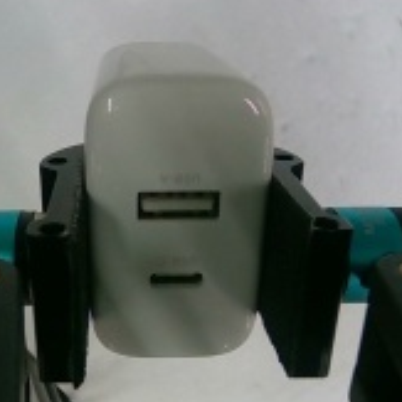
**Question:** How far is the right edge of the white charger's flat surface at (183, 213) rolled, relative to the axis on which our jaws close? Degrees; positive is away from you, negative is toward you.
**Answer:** 0

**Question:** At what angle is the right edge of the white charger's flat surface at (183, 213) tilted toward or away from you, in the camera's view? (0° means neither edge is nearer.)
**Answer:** 8° away from me.

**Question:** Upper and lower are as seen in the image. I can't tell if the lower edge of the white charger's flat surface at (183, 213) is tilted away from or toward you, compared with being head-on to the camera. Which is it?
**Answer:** Away from me.

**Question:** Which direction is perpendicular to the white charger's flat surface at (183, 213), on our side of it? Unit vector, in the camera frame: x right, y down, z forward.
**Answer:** [0.16, 0.32, -0.93]

